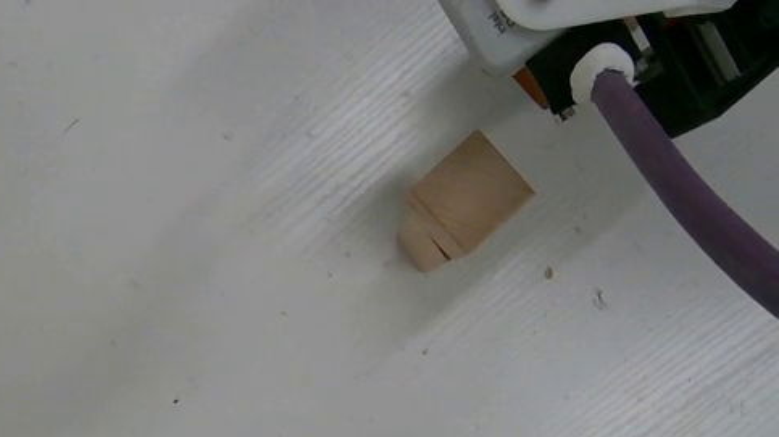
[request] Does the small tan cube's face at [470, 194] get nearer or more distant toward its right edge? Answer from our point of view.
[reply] More distant.
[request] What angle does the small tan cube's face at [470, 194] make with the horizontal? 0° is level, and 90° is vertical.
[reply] 1 deg.
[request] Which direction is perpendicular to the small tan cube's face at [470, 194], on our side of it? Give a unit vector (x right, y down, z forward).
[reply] [0.09, -0.13, -0.99]
